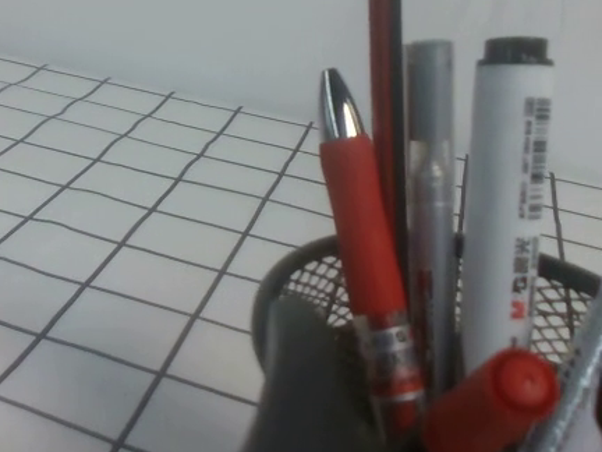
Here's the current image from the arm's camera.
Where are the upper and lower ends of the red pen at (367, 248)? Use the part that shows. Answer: (332, 68) and (406, 437)
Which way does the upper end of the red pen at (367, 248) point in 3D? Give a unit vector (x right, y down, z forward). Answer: x=-0.18, y=-0.98, z=0.02
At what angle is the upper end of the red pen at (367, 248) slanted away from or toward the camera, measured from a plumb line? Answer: away by 25 degrees
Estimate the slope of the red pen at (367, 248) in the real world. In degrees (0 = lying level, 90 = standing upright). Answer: 56 degrees
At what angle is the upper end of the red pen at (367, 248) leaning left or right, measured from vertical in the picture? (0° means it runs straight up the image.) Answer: left by 11 degrees
